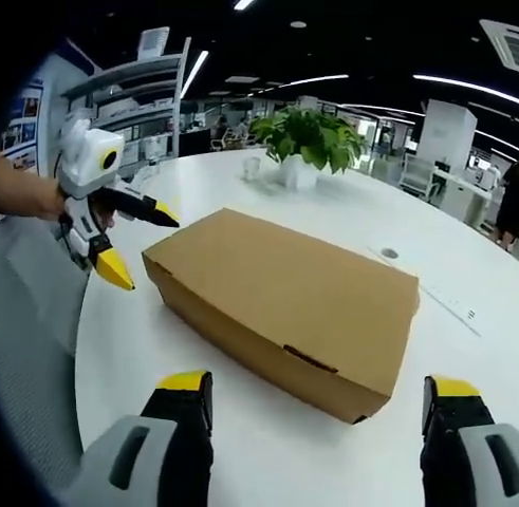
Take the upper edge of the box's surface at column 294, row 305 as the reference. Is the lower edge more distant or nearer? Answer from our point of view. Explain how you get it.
Normal (right, down, forward): x=-0.02, y=-0.84, z=-0.55
Result: Nearer
